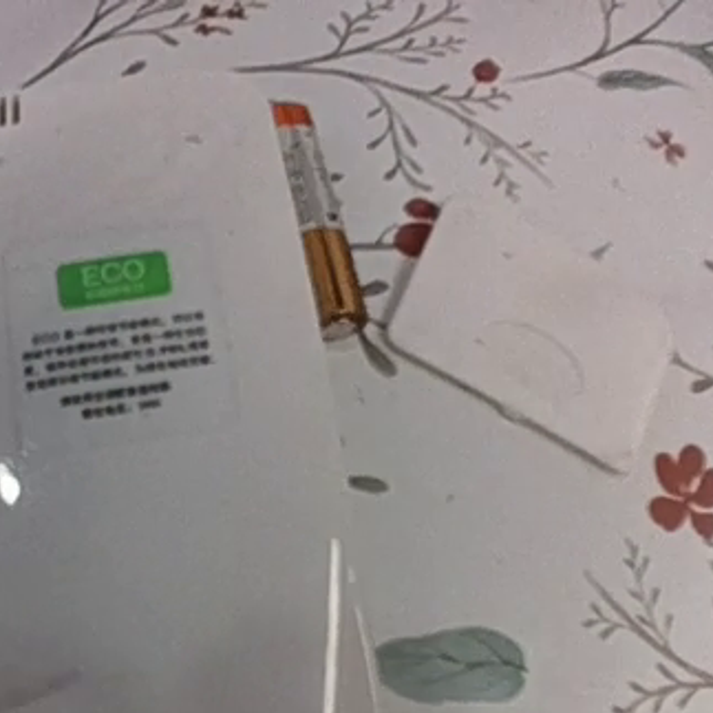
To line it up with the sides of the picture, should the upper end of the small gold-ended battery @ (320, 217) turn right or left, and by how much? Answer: turn it right by 15°
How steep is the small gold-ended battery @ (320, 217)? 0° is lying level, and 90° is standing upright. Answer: 0°
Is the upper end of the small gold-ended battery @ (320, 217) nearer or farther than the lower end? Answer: farther
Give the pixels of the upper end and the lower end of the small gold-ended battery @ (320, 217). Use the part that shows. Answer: (287, 99) and (349, 336)
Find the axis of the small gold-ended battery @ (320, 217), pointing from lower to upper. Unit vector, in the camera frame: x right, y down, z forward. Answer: x=-0.20, y=-0.91, z=0.35
